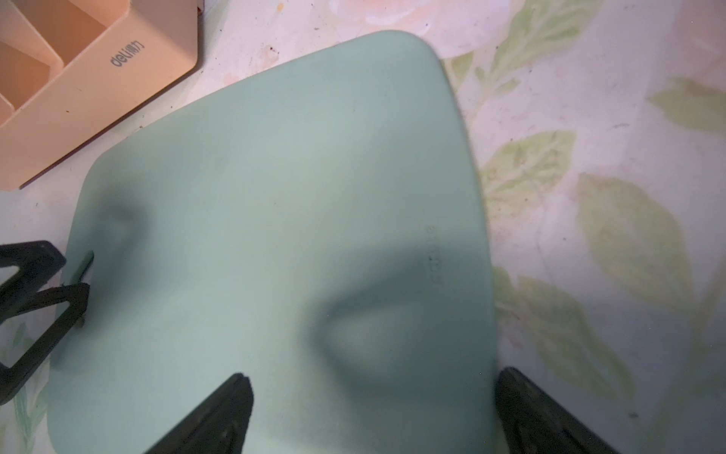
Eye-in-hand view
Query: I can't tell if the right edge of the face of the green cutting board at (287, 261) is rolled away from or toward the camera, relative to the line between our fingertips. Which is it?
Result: toward
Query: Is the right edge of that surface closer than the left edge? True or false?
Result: true
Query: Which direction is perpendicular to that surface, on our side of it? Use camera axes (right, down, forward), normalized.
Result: [-0.35, -0.19, -0.92]
